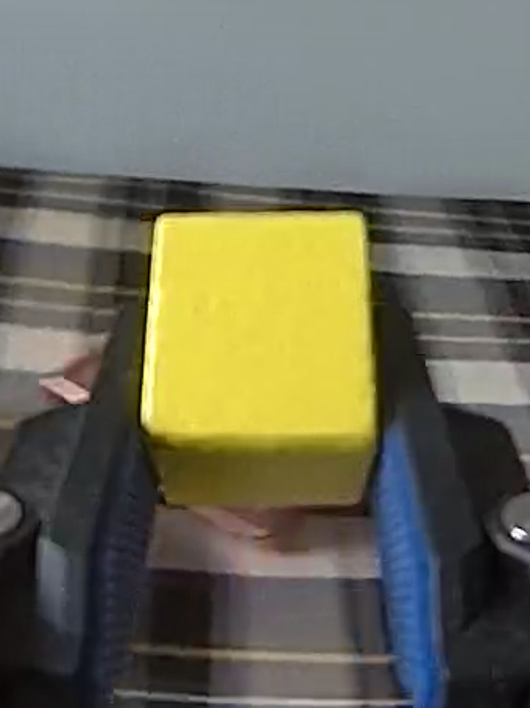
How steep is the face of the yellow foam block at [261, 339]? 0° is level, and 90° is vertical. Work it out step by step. Normal (right, down, forward): (0.00, -0.36, -0.93)
Up: (0.12, -0.78, -0.62)
Result: 31 degrees
